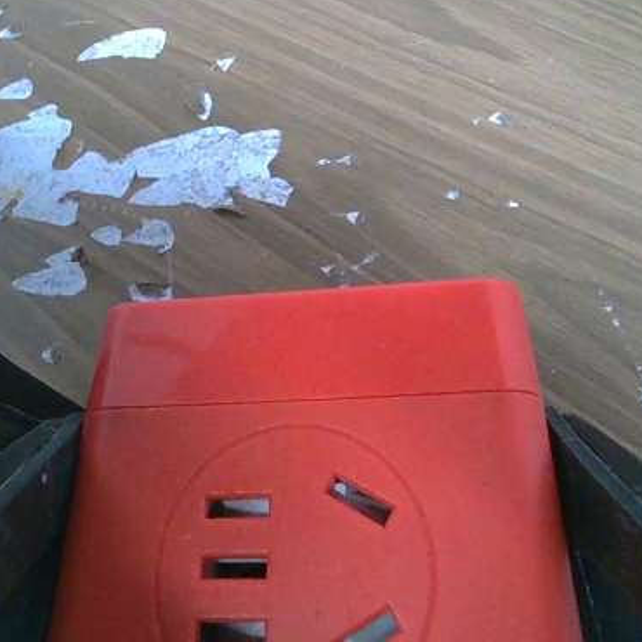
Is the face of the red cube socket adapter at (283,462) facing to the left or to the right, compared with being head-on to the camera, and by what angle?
left by 11 degrees
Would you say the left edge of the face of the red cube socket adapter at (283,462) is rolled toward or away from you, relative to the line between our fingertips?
away
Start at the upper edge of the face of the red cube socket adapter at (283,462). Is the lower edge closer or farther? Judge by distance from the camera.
closer
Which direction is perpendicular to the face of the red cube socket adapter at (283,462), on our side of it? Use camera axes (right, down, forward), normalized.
[-0.13, -0.37, -0.92]
